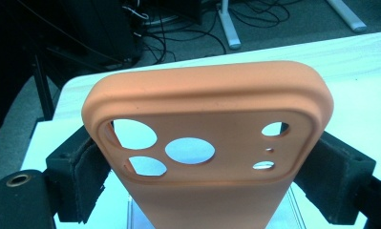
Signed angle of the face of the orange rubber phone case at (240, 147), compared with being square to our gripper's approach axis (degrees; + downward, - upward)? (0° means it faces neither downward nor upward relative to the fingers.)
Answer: 24
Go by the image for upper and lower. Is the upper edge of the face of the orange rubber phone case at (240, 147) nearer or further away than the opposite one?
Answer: Nearer.
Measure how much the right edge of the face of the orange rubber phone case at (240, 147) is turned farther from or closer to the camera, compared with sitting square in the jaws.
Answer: Closer to the camera by 3°.
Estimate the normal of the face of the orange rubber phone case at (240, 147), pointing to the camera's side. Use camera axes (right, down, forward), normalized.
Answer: x=-0.01, y=0.66, z=-0.75
